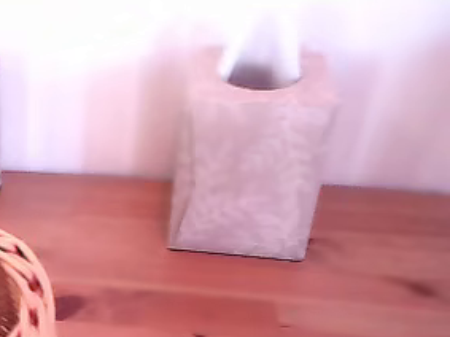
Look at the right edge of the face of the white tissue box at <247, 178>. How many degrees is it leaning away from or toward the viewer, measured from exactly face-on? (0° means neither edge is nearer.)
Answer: away from the viewer by 2 degrees
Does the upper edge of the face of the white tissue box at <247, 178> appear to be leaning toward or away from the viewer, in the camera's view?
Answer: toward the viewer
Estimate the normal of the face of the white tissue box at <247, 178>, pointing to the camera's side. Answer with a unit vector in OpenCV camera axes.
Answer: x=0.01, y=0.42, z=-0.91
